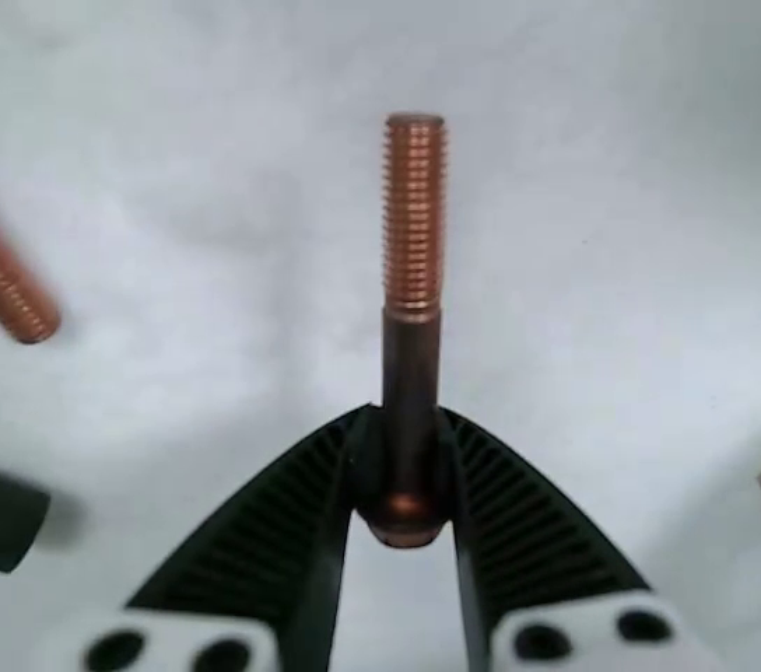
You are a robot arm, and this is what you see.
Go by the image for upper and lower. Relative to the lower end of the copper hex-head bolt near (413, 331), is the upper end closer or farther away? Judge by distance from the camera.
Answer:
Closer
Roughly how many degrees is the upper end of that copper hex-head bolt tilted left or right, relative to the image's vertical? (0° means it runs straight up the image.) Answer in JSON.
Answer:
{"direction": "right", "degrees": 2}
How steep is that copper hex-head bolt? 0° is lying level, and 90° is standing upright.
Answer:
2°
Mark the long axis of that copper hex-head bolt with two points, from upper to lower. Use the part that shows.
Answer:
(421, 114) and (405, 546)
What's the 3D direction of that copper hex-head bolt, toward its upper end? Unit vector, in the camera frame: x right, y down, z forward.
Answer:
[0.01, -0.90, -0.43]
